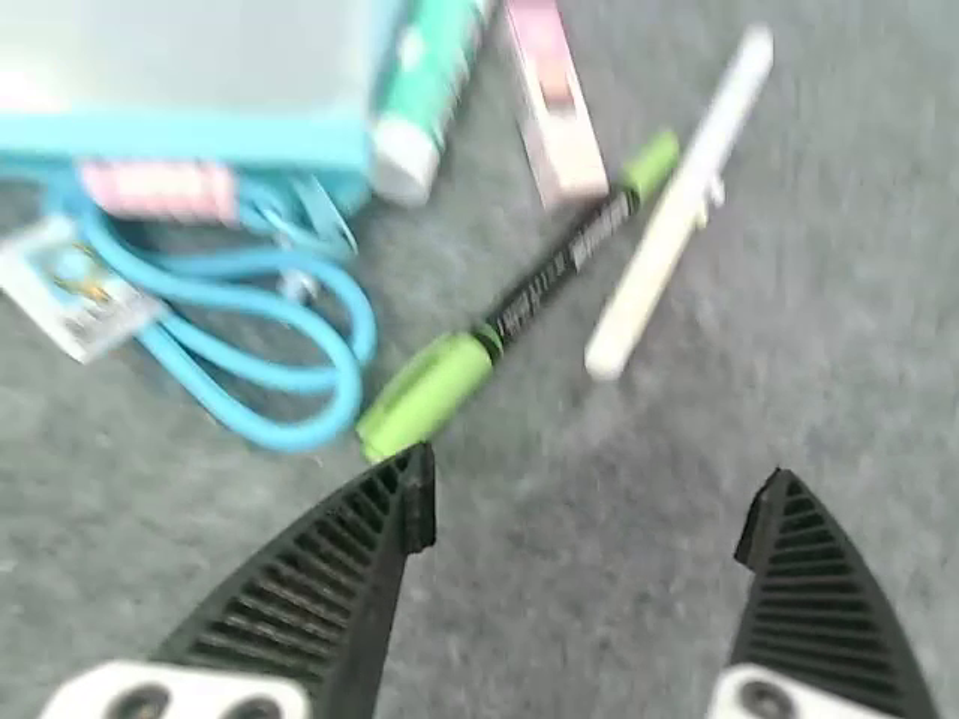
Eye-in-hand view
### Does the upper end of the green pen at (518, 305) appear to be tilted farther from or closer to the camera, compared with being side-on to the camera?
farther from the camera

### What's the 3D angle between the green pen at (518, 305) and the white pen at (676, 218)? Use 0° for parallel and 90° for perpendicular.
14 deg

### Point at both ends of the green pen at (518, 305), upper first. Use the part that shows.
(681, 141) and (365, 459)

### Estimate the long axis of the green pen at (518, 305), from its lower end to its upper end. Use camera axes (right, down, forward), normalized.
[0.65, -0.66, 0.38]

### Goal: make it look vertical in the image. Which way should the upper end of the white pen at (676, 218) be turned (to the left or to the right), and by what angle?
turn it 26 deg to the left

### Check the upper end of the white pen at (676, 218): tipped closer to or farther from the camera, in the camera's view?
farther from the camera

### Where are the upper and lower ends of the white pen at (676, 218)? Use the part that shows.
(769, 26) and (596, 380)

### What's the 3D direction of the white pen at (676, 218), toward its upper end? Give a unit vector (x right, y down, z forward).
[0.46, -0.81, 0.35]

